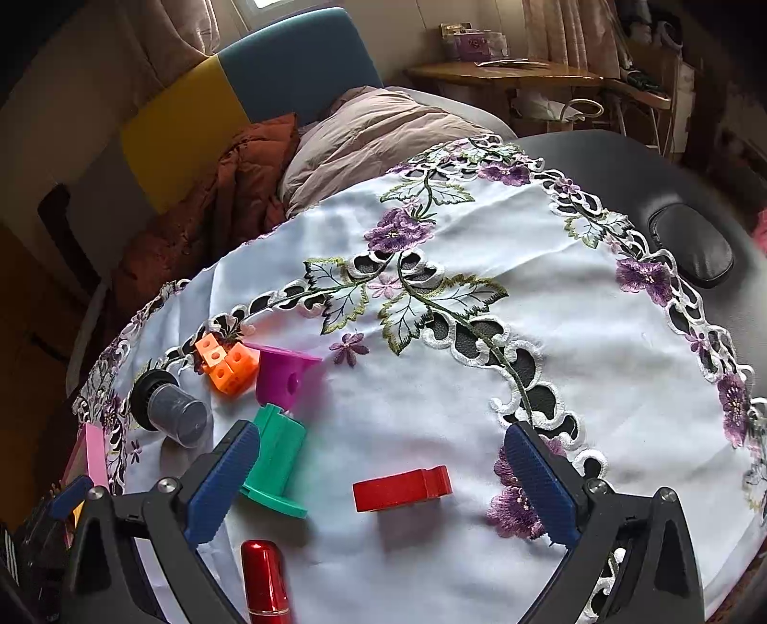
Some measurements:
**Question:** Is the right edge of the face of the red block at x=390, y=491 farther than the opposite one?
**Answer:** No

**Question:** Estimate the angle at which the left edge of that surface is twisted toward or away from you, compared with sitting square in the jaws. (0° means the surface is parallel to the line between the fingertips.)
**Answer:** 15° away

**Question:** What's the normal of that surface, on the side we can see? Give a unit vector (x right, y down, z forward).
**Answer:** x=-0.25, y=-0.55, z=-0.80

